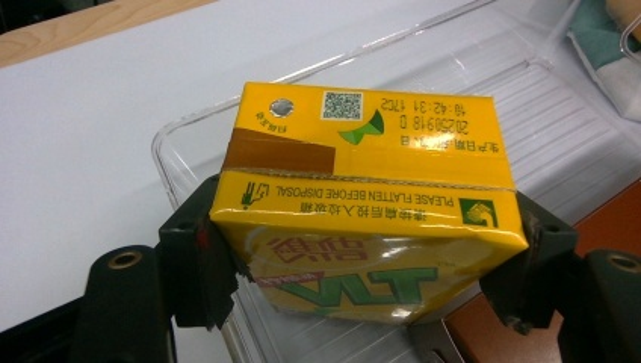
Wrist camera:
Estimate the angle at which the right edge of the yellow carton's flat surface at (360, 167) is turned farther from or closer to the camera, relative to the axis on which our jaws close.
Closer to the camera by 1 degree.
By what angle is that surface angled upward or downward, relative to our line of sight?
Upward by 29 degrees.
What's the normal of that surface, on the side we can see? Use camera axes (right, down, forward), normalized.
(-0.01, -0.45, -0.89)
